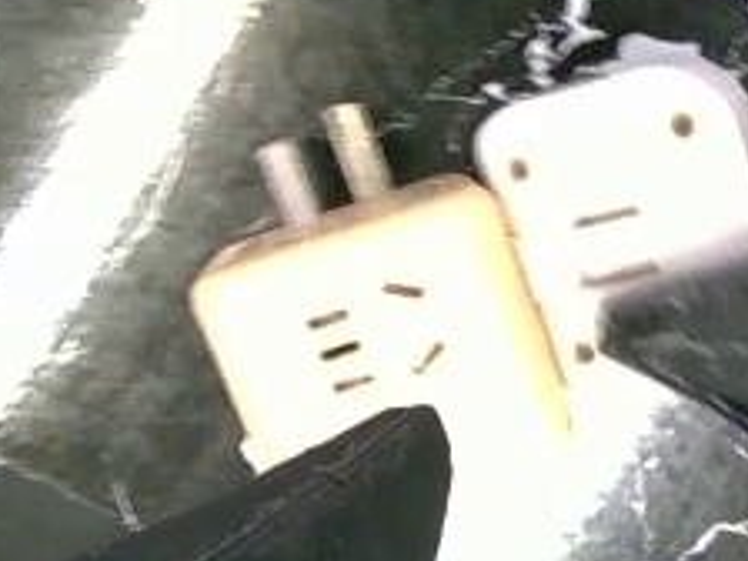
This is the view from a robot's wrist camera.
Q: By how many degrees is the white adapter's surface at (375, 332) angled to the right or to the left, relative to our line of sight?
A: left by 5 deg
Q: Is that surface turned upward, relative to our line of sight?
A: nope
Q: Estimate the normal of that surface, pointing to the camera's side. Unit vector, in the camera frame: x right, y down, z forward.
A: x=-0.08, y=0.22, z=-0.97
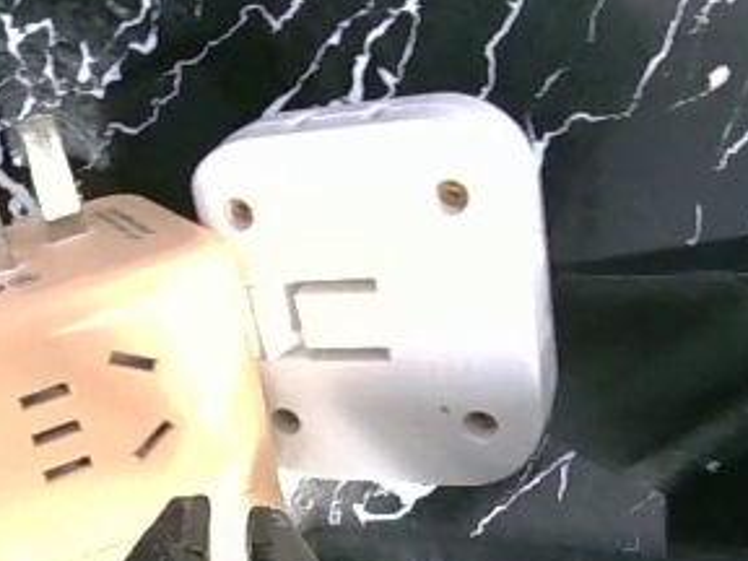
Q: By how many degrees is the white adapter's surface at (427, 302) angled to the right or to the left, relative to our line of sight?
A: left by 18 deg
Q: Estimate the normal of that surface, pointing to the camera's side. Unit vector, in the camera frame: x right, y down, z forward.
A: x=-0.32, y=0.36, z=-0.87
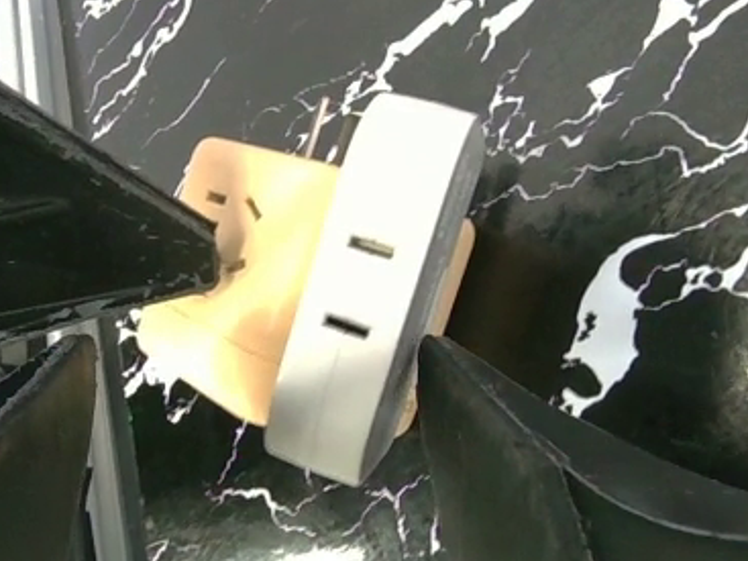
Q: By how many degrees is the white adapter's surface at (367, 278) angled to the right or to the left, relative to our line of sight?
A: left by 16 deg
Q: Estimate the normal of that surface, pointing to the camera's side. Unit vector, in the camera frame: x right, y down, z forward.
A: x=-0.27, y=-0.06, z=-0.96
